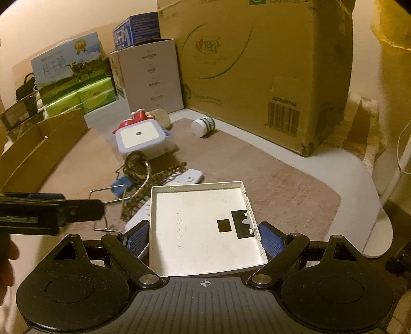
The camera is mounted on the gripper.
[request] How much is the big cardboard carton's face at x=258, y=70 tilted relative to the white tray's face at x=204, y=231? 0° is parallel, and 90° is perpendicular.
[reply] 88 degrees
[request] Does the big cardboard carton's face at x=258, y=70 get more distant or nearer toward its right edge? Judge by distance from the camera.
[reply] Nearer
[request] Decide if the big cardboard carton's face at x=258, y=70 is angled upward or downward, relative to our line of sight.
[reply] Down
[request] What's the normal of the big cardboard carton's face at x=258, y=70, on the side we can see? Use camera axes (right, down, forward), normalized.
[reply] (-0.76, 0.45, -0.46)
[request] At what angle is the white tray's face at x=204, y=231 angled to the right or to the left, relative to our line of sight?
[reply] 3 degrees right
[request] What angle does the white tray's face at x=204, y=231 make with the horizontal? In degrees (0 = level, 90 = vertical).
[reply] 10 degrees
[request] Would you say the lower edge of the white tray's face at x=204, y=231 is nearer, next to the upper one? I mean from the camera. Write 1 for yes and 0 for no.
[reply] 1
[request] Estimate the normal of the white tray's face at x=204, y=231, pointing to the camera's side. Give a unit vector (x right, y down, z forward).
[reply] (0.05, -0.71, -0.70)
